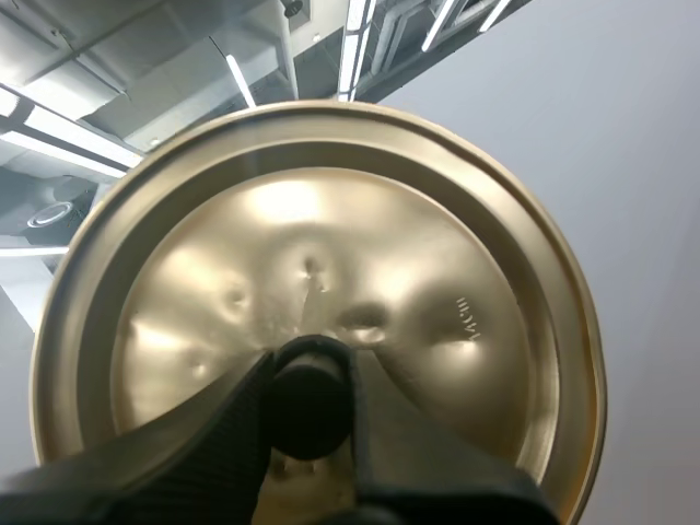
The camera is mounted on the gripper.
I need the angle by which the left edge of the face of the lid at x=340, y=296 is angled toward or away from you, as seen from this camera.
Away by 5°.

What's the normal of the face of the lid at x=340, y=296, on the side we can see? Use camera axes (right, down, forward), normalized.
[-0.07, -0.07, -1.00]

